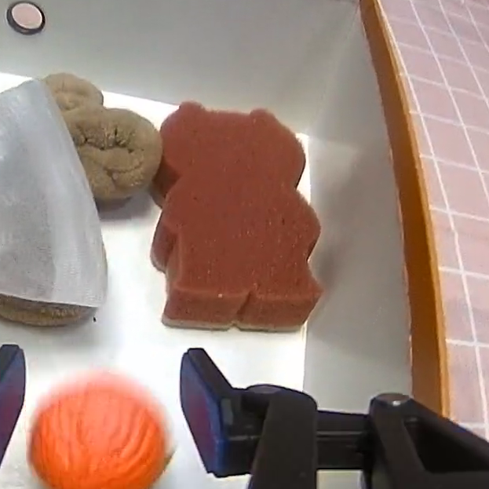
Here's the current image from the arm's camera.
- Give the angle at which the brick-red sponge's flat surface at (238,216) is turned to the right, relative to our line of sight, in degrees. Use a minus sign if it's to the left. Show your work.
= Normal (right, down, forward): x=0.24, y=-0.58, z=-0.78
Result: 17
